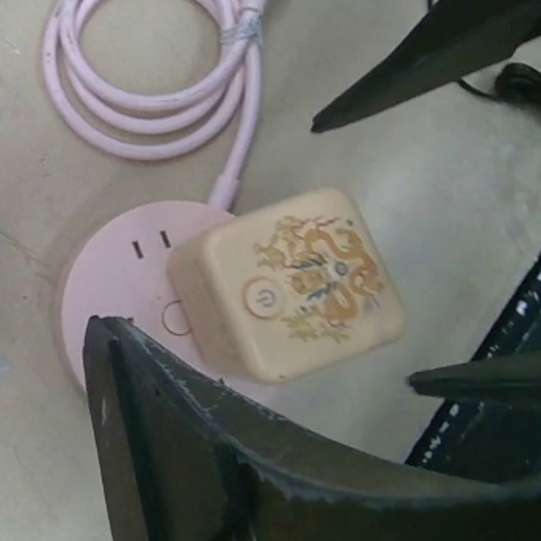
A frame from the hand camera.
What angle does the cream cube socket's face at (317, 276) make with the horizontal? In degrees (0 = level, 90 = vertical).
3 degrees

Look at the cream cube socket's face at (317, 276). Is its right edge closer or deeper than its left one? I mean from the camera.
deeper

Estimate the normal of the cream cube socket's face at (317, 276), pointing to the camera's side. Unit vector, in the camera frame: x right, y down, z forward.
x=0.36, y=-0.08, z=-0.93

